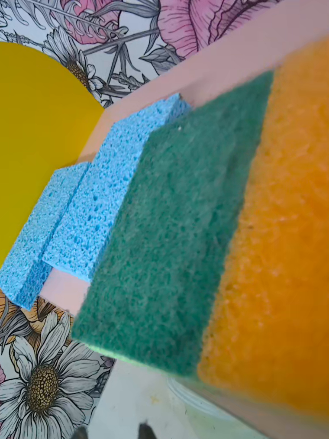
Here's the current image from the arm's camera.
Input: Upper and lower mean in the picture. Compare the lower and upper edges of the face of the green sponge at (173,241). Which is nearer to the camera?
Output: The lower edge.
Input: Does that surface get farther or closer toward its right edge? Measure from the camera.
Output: Closer.
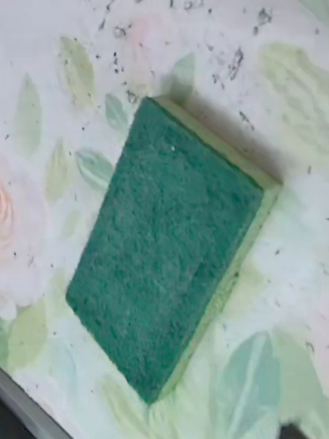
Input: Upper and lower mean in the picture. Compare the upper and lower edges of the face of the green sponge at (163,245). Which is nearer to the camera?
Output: The upper edge.
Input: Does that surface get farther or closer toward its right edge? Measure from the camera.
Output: Closer.
